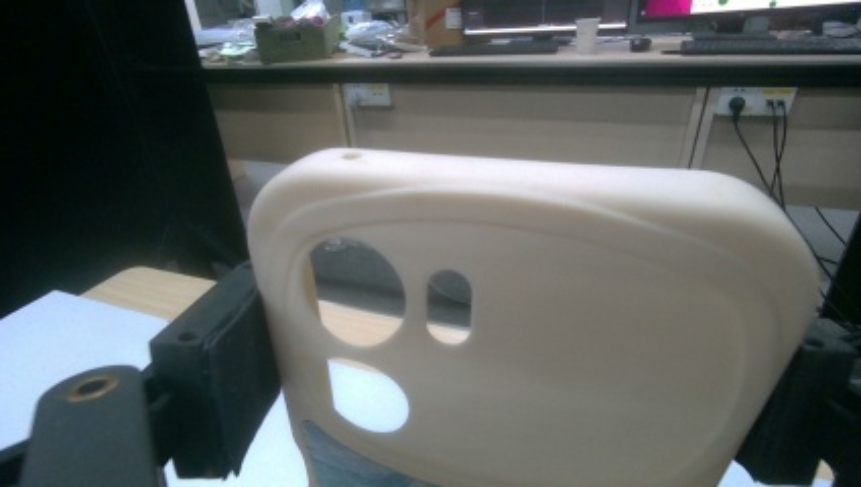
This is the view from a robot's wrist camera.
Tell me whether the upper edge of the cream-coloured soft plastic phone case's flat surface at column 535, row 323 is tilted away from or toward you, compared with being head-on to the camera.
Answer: Toward
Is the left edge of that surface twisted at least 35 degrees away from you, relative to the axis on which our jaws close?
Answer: No
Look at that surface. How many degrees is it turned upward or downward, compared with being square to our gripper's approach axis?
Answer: 4 degrees down
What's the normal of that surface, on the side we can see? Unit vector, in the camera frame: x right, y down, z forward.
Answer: (-0.25, 0.36, -0.90)
